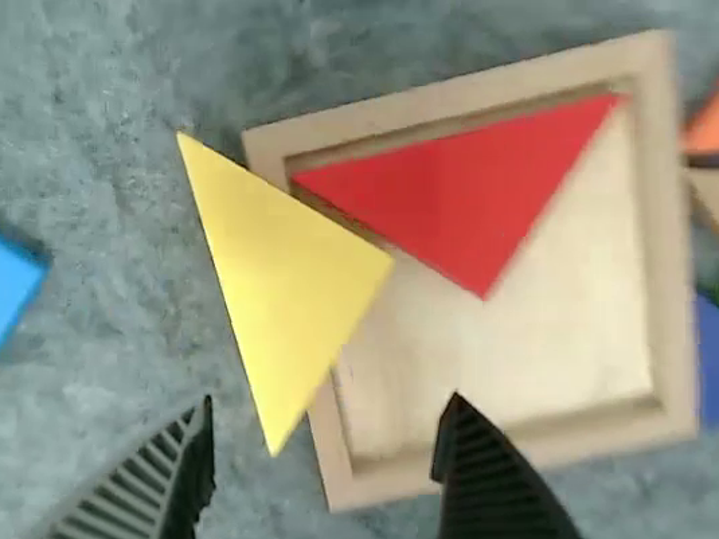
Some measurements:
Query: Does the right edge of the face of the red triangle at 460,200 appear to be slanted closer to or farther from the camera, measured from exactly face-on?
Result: Farther from the camera
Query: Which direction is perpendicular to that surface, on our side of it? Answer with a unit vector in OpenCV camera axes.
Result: [0.10, 0.16, -0.98]
